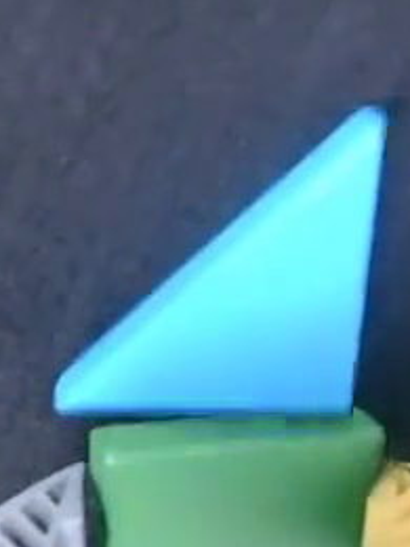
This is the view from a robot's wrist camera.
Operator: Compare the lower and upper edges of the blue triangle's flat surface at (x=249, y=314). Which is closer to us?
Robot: The upper edge.
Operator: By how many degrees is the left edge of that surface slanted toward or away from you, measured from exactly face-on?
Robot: 8 deg toward me.
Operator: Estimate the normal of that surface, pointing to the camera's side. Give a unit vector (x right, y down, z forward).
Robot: (0.09, 0.37, -0.92)
